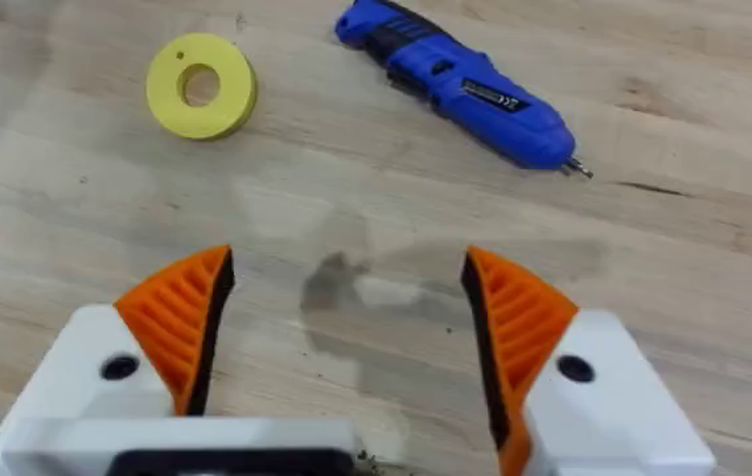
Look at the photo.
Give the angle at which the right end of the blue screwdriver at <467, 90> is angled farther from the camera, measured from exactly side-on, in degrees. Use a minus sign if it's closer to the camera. -4
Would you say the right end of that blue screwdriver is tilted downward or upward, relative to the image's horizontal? down
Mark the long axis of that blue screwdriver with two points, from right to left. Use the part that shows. <589, 178> and <347, 5>
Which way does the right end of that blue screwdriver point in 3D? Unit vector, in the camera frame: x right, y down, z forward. (0.79, 0.61, -0.03)
